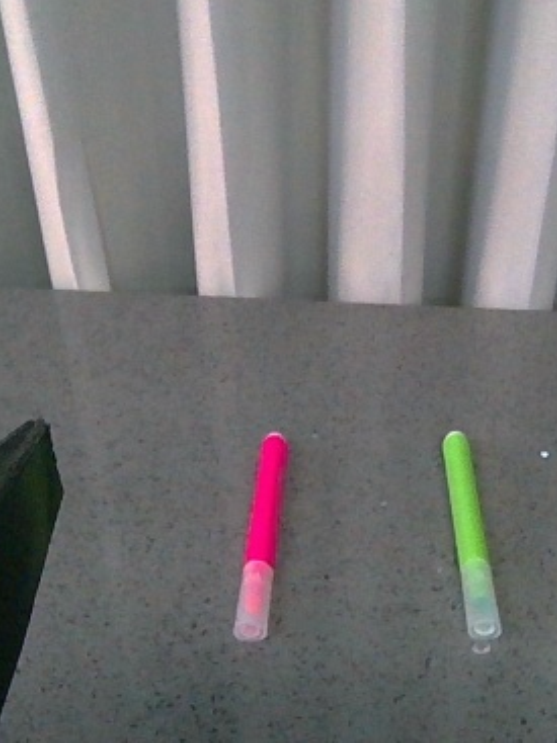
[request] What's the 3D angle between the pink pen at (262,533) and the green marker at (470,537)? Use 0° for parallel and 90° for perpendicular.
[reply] 0°
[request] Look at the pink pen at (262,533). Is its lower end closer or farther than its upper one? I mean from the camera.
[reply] closer
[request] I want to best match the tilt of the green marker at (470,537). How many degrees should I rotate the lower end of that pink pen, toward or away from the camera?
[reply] 0°
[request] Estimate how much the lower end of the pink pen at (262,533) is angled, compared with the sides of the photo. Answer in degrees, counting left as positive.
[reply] 7
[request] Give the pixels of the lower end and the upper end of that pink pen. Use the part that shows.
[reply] (249,641) and (275,432)
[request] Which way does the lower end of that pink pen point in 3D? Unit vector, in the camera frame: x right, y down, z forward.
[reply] (-0.08, 0.60, -0.79)
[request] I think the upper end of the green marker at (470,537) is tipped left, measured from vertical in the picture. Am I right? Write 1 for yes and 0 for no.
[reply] 1
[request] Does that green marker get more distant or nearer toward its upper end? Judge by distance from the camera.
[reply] more distant
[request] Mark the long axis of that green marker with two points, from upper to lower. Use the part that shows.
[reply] (454,432) and (487,652)
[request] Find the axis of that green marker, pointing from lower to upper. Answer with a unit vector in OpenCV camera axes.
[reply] (0.08, -0.61, 0.79)
